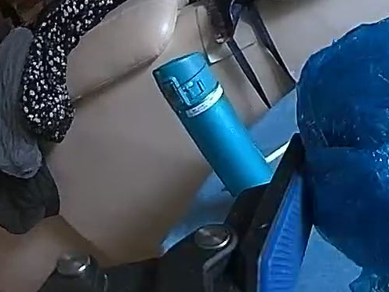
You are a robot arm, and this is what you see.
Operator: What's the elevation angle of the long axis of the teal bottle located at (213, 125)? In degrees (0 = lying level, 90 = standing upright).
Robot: 87 degrees.
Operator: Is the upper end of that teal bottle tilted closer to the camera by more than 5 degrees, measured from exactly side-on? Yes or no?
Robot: Yes.
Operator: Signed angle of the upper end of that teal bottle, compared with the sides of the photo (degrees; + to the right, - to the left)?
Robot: -32
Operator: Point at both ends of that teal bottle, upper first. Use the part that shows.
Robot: (174, 57) and (256, 190)
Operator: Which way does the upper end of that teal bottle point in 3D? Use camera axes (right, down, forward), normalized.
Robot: [-0.51, -0.78, -0.36]
